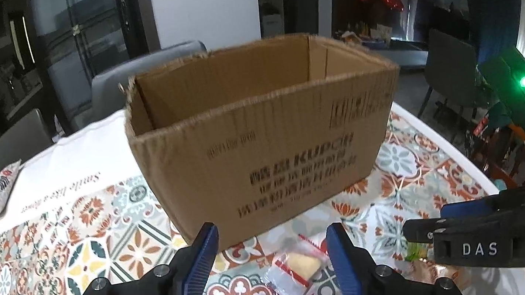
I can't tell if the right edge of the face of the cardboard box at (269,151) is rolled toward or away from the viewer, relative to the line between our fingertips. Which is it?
Away
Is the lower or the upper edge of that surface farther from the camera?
Lower
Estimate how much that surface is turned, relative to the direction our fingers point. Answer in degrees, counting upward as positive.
-29
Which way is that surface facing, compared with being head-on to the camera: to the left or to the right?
Right
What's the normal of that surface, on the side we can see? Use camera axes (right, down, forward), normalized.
x=0.45, y=0.55, z=-0.70
